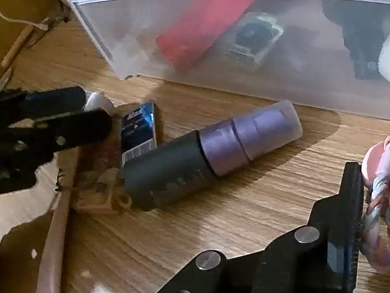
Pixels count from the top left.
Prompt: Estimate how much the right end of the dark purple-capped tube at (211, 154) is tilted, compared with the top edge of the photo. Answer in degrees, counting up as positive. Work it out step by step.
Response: Ends: right (297, 115); left (128, 194)
Result: 25

